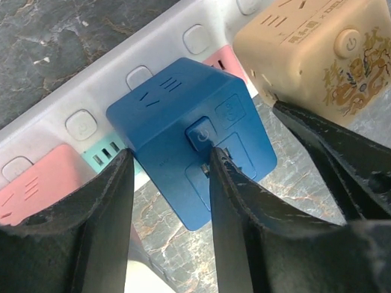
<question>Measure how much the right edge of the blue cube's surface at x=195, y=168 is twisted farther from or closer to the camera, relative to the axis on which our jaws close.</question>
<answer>farther by 21 degrees</answer>
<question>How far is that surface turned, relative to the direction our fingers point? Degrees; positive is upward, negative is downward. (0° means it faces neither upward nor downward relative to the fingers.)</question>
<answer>32</answer>
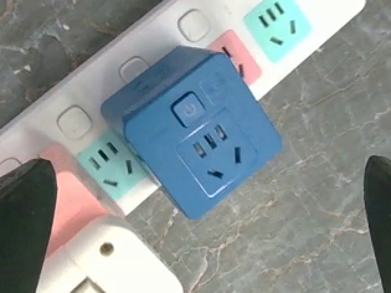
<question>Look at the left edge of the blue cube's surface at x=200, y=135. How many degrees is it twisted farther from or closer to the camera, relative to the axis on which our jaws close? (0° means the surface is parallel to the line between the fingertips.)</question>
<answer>closer by 21 degrees</answer>
